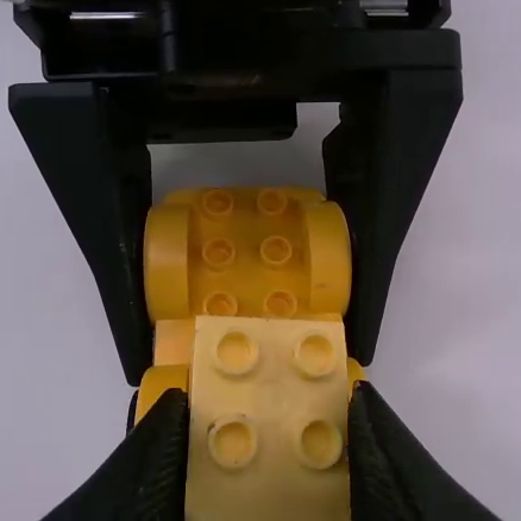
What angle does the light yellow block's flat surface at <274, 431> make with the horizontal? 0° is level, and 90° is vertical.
9 degrees
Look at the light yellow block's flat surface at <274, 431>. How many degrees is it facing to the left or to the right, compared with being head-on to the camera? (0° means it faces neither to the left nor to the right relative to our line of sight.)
7 degrees right
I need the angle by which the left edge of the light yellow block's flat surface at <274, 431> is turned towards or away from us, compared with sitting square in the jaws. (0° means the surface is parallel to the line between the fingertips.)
6 degrees towards
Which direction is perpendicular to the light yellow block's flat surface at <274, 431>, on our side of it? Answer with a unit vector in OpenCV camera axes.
[0.09, -0.32, -0.94]
